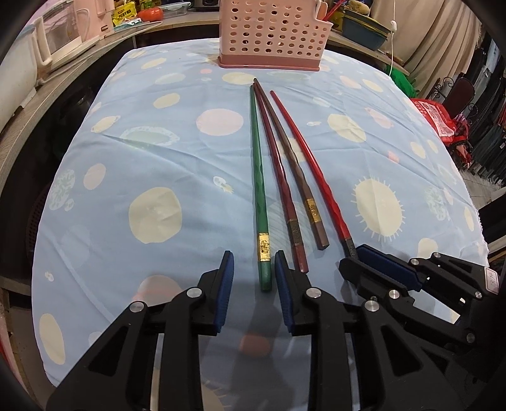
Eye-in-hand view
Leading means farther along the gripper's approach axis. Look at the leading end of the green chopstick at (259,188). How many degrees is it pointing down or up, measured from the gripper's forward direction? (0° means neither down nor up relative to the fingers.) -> Up by 47°.
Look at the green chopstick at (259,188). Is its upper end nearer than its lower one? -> No.
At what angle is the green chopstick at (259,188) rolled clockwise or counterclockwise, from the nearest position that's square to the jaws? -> Counterclockwise by 4°.
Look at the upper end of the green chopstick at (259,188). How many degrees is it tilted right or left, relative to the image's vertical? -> Left by 4°.
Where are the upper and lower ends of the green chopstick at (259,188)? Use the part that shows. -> (251,85) and (266,291)
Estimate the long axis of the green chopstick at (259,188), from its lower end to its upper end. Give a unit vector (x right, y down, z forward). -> (-0.05, -0.89, 0.46)
